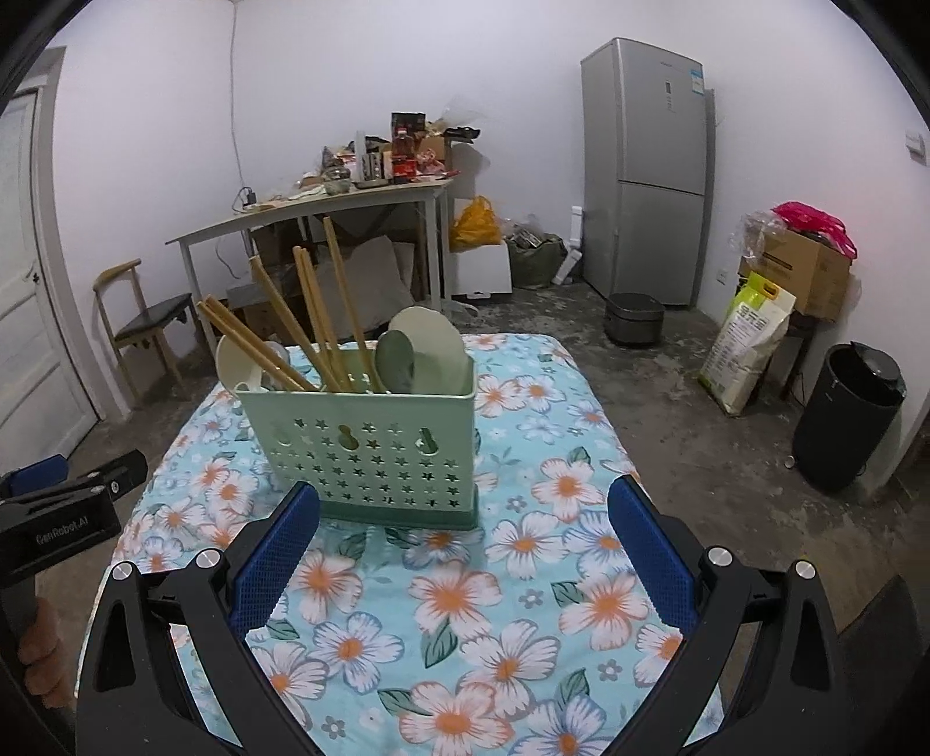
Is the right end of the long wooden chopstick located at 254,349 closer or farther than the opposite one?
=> Farther.
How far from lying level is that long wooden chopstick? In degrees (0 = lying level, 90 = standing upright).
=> 60 degrees.
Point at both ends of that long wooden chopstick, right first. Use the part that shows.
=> 311,396 and 199,300
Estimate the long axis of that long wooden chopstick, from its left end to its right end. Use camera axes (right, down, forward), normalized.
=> x=0.42, y=0.55, z=0.72
